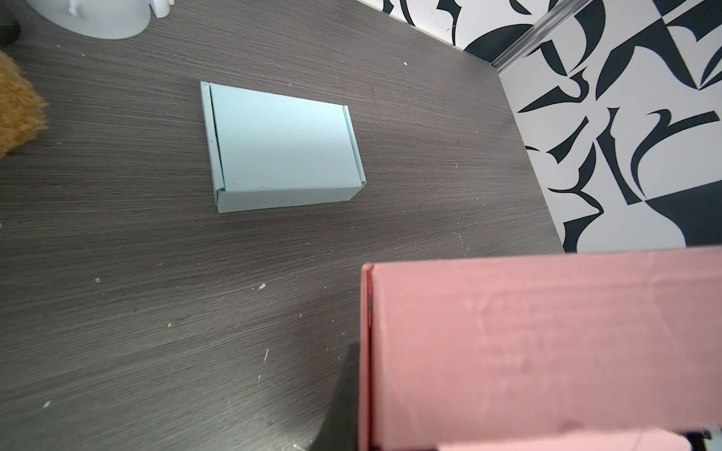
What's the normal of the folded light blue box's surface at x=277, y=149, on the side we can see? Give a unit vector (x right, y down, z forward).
[0.51, -0.27, -0.82]
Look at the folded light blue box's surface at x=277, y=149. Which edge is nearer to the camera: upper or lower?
The lower edge.
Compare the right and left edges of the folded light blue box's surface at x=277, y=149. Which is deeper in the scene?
The right edge.
